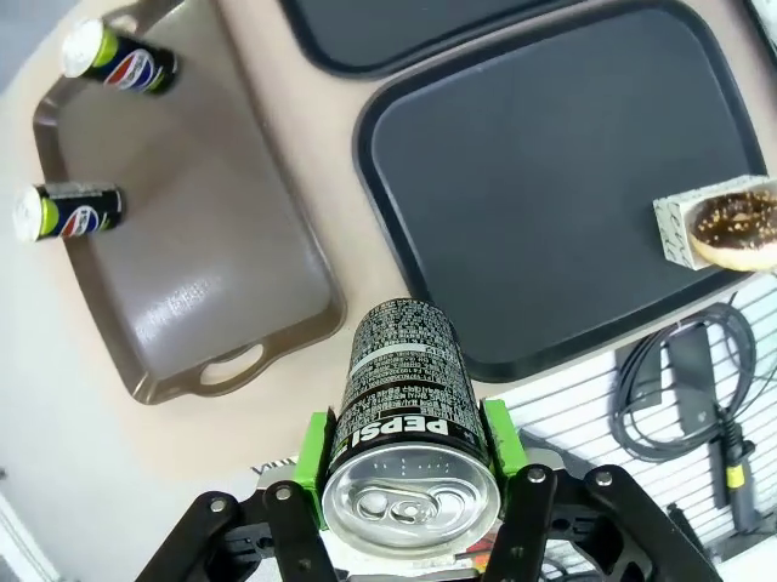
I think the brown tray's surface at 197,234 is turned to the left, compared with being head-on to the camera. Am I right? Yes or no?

Yes

